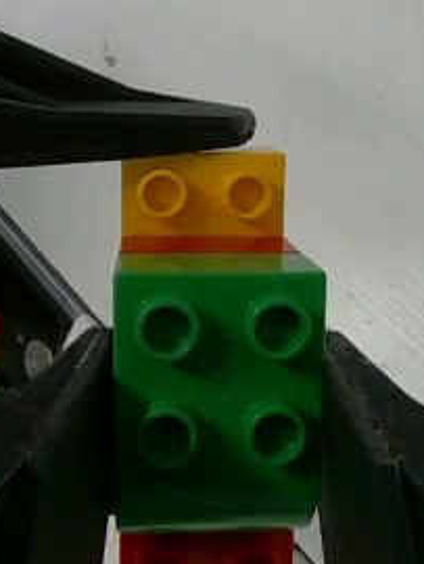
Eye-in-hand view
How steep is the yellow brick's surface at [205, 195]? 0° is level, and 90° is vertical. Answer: 45 deg
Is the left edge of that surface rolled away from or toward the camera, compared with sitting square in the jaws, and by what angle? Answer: 3 deg toward
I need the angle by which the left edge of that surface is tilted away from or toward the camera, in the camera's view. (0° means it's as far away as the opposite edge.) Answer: 2 deg toward
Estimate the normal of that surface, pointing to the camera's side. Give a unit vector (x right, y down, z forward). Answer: (0.04, 0.05, -1.00)
